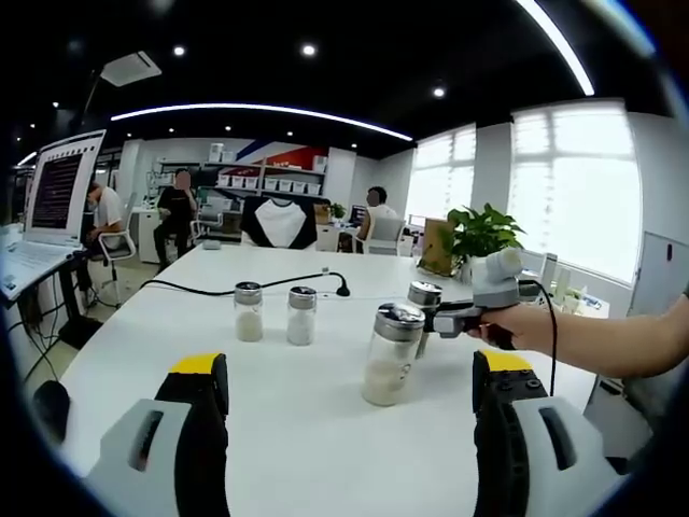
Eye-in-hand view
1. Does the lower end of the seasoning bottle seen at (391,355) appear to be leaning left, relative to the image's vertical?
Yes
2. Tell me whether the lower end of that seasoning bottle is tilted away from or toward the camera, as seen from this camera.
Away
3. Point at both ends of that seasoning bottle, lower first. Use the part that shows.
(378,405) and (401,303)
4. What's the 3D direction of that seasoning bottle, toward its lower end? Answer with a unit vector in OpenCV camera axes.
x=-0.11, y=0.98, z=0.15
